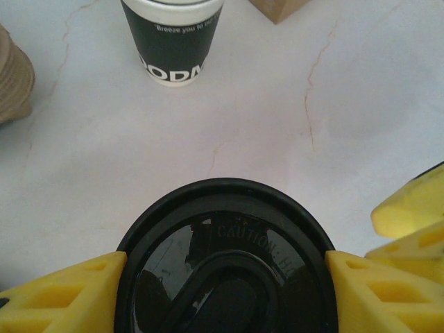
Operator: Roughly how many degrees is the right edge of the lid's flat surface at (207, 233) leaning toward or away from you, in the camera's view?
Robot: toward me by 5°
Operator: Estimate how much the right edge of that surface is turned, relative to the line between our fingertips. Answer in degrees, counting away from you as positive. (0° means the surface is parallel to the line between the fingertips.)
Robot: -1
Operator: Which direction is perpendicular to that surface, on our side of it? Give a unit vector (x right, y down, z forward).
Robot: (-0.03, -0.35, -0.94)
